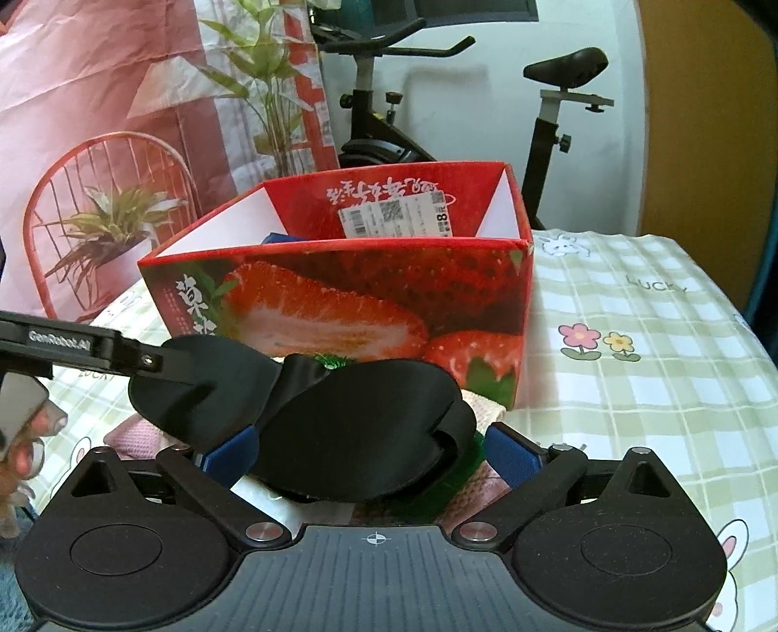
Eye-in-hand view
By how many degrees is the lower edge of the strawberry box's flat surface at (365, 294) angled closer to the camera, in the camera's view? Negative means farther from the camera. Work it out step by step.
Normal (right, down, forward): (-0.25, 0.56, -0.79)
Result: -33

